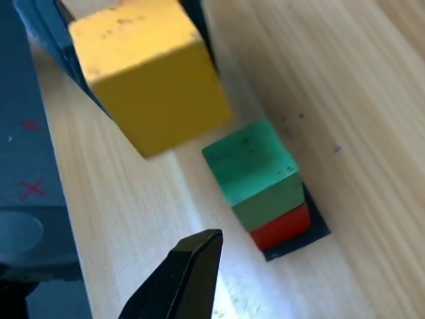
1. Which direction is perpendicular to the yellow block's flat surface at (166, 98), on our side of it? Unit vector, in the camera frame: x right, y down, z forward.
x=0.25, y=0.59, z=-0.77
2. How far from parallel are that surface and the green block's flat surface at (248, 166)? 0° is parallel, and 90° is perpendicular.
77 degrees
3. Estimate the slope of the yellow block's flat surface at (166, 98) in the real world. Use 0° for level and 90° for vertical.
79 degrees
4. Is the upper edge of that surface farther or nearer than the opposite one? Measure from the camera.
nearer
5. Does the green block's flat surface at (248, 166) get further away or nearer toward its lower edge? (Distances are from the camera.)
nearer
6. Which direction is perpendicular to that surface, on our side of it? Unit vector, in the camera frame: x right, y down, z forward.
x=-0.28, y=-0.53, z=-0.80
